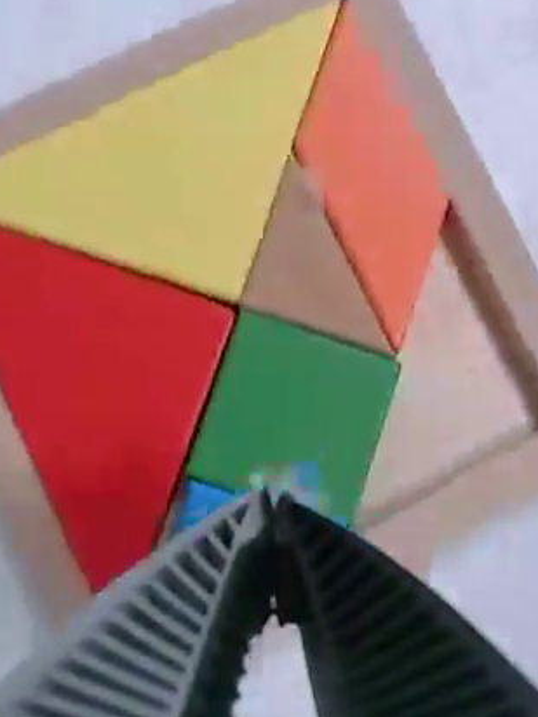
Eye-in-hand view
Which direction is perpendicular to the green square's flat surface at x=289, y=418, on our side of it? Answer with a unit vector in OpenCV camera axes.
[0.02, -0.09, -1.00]
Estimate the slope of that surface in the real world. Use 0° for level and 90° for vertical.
3°
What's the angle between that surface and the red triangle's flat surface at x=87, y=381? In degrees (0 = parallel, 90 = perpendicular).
3°
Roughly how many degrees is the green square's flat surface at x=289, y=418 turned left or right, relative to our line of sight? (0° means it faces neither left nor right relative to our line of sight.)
2° right
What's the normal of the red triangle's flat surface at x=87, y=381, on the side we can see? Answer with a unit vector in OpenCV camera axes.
[0.00, -0.04, -1.00]
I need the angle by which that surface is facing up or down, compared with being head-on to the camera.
1° up
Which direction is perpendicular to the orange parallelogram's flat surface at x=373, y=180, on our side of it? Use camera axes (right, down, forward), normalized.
[0.05, -0.09, -0.99]
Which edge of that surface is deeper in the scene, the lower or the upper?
Upper
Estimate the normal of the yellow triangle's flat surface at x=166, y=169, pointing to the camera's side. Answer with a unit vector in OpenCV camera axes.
[0.02, -0.08, -1.00]
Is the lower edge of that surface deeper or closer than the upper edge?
Closer
